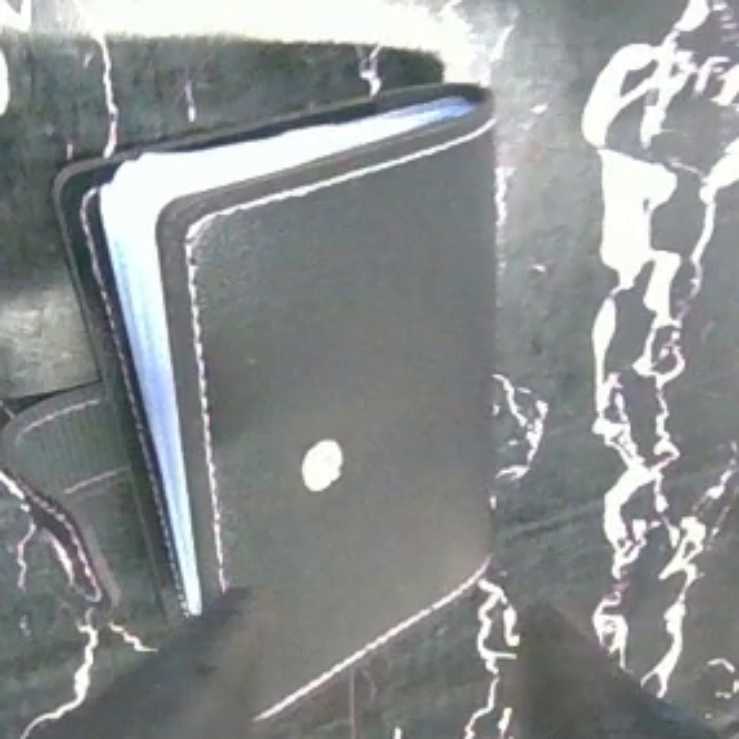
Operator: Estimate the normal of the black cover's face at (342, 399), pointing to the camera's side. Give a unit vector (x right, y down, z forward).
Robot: (0.72, 0.32, -0.62)
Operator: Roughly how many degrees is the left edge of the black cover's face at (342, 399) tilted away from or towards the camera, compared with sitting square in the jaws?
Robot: 47° towards.
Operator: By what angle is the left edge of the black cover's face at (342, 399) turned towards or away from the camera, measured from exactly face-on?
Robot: 48° towards.
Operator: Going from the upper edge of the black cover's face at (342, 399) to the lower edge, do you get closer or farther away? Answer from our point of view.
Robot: Farther away.
